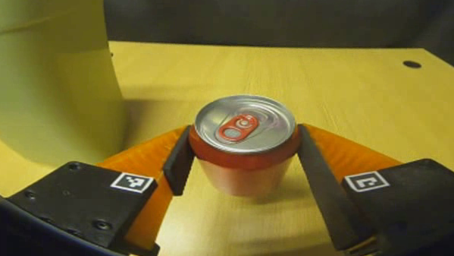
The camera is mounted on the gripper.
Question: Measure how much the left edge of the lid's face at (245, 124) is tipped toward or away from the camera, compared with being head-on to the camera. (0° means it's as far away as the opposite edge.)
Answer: 0°

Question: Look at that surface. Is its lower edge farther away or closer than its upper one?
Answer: Closer

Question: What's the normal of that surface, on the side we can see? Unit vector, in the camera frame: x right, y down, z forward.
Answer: [-0.05, -0.65, -0.76]

